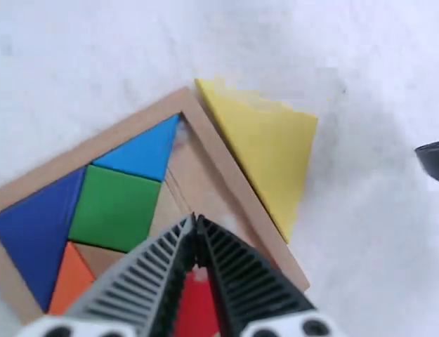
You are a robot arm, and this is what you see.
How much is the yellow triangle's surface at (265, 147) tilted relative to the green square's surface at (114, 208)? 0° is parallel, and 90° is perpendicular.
0 deg
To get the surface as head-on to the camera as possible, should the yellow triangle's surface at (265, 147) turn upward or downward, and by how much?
turn it down by 5 deg
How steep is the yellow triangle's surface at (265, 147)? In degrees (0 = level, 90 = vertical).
4 deg
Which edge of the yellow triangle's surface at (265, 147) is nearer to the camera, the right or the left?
left
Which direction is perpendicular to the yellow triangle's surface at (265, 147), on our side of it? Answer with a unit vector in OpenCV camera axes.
[0.18, -0.02, -0.98]
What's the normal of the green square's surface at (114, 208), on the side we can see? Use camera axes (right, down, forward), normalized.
[0.19, -0.03, -0.98]
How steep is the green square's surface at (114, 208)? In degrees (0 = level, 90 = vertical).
5 deg
